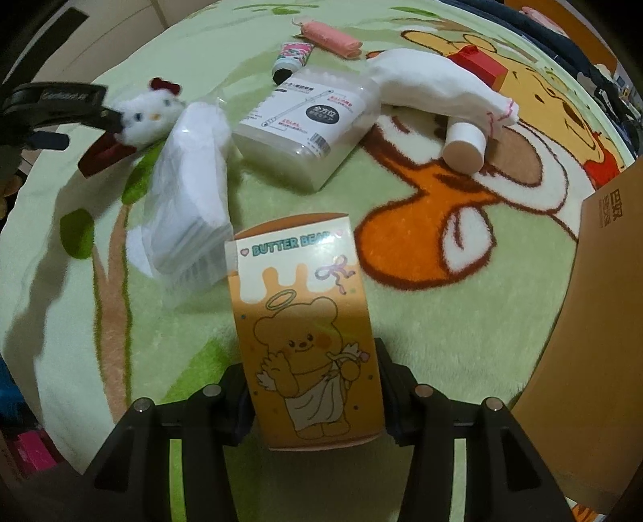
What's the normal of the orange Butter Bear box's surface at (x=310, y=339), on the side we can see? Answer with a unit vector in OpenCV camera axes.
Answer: (0.01, -0.21, -0.98)
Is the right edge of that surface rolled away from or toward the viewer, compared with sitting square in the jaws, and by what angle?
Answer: toward the viewer by 1°
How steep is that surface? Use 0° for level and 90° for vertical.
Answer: 7°
